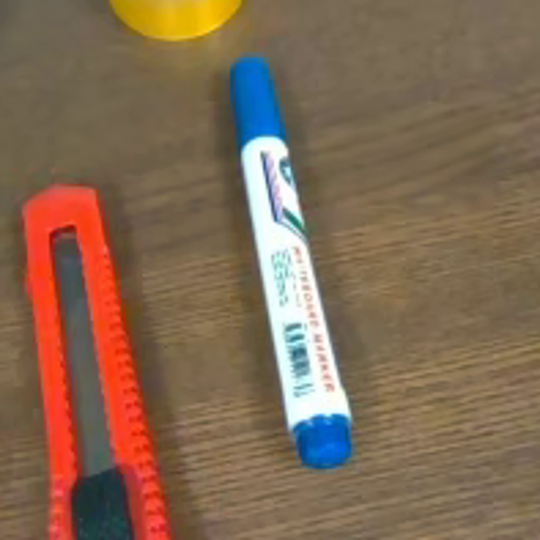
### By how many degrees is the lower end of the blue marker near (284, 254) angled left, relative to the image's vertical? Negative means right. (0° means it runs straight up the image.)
-12

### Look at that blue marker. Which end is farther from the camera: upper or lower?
the upper end

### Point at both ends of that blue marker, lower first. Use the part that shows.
(328, 468) and (244, 58)

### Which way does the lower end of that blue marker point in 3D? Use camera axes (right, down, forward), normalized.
x=0.16, y=0.80, z=-0.58

